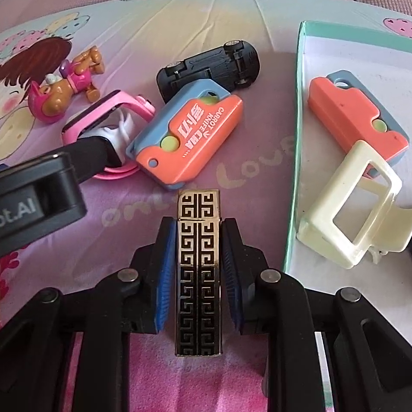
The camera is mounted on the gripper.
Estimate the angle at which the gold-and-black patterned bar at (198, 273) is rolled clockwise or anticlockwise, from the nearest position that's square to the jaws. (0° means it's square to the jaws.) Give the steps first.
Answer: Ends: upper (197, 190); lower (199, 356)
Axis, lower to upper (right, down, forward): (-0.03, -0.96, 0.27)
Fingers: (-0.04, -0.43, 0.90)
Result: 1 degree anticlockwise
